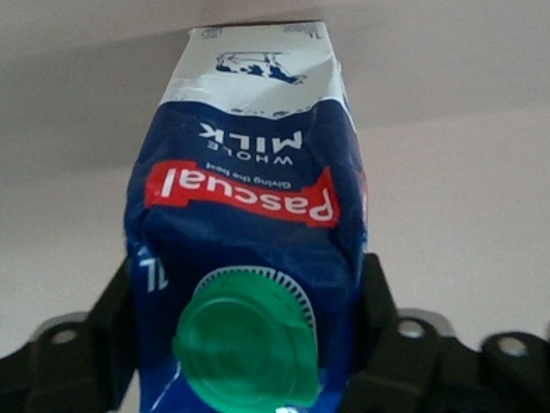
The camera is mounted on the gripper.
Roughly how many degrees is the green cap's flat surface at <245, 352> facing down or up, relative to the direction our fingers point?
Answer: 2 deg down.
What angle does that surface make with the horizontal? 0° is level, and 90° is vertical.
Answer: 22 deg.
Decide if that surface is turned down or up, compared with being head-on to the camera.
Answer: Down.
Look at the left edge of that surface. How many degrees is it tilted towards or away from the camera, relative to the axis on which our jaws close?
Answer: 9 deg away.
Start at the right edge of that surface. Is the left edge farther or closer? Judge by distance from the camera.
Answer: Farther.
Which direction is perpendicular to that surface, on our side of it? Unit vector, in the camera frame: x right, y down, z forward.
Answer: (-0.17, 0.37, -0.91)
